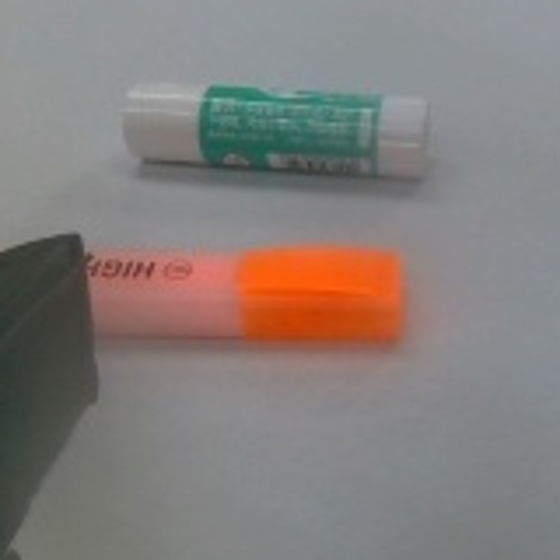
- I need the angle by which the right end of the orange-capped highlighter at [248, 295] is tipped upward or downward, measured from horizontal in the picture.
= 0°
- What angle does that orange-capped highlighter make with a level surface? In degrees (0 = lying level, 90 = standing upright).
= 0°
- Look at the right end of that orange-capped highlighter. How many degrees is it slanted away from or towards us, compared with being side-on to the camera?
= 11° towards us
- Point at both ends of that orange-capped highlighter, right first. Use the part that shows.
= [400, 294] and [87, 296]
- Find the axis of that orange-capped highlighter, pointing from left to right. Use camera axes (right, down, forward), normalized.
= x=0.99, y=0.00, z=-0.14
